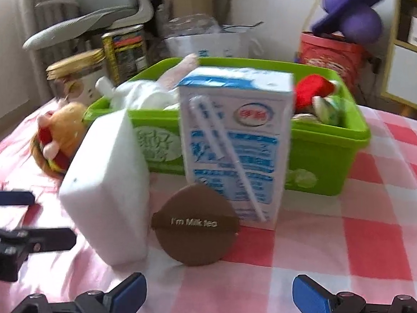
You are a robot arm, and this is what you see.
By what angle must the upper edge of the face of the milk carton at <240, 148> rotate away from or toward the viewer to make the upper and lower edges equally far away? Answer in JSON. {"turn": "away", "degrees": 30}
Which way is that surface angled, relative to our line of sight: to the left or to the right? Left.
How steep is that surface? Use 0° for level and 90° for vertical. 89°.
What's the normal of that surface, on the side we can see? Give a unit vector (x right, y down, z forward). x=-0.22, y=0.53, z=-0.82
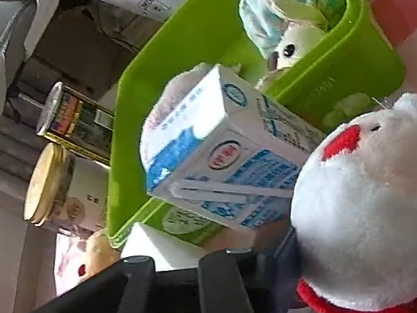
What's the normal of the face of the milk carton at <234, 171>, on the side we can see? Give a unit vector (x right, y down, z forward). x=0.12, y=0.69, z=-0.71
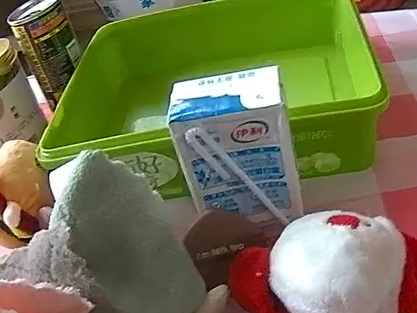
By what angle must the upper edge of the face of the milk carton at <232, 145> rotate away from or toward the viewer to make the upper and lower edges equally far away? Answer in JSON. {"turn": "away", "degrees": 39}
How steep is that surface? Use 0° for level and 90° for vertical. 90°.
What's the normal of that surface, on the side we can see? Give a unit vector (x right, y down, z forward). x=0.00, y=0.64, z=-0.77
